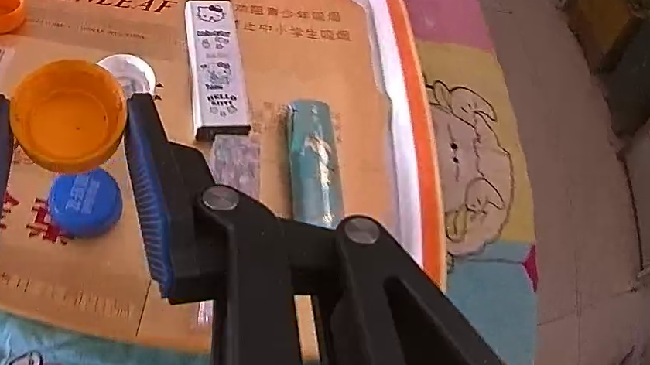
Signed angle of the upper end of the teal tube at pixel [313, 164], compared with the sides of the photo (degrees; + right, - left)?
-5
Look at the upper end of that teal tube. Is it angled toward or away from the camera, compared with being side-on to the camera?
away
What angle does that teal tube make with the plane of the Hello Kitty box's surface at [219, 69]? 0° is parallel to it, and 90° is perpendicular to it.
0°
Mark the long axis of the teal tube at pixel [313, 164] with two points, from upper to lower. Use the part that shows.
[306, 98] and [317, 230]
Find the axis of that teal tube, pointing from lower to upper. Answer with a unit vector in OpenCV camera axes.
x=-0.12, y=-0.93, z=0.35
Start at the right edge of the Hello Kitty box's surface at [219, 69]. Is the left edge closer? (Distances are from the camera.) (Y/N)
Y
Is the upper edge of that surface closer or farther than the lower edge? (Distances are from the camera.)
farther
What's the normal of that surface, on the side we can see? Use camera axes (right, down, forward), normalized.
x=0.34, y=-0.37, z=-0.86
